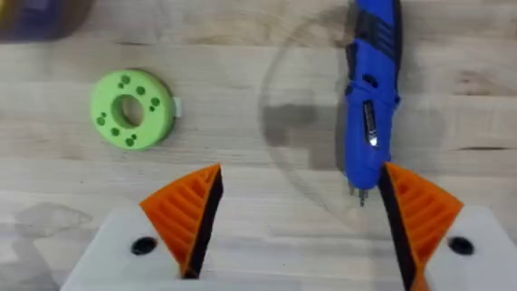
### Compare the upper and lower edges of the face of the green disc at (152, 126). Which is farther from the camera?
Lower.

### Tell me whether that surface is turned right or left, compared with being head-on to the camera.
Left.

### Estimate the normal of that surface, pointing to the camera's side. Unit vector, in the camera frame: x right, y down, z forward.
x=-0.18, y=0.23, z=-0.96

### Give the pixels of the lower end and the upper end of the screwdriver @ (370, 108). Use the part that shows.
(360, 206) and (380, 0)

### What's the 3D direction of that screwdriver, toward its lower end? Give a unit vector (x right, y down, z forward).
x=-0.03, y=0.98, z=0.19

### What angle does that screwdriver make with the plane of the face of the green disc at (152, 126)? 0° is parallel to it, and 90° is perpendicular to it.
2°.

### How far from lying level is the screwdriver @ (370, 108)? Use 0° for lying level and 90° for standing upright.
3°.

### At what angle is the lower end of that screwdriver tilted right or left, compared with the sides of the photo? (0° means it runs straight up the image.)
Left by 6°.

